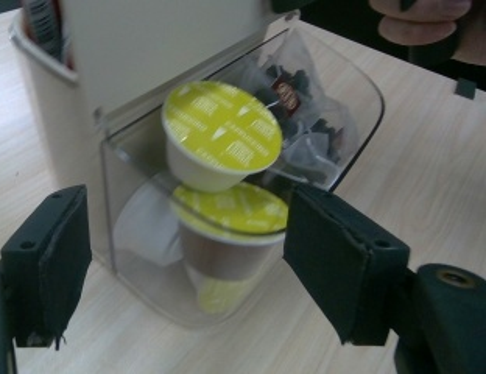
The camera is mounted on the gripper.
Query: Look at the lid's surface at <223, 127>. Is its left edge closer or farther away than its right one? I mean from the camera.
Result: closer
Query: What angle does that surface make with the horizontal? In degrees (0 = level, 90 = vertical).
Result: 3 degrees
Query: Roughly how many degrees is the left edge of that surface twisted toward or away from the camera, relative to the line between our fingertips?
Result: toward by 5 degrees
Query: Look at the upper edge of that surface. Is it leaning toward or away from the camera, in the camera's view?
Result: away
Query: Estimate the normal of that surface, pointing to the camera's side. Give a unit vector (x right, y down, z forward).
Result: x=0.28, y=-0.60, z=-0.75
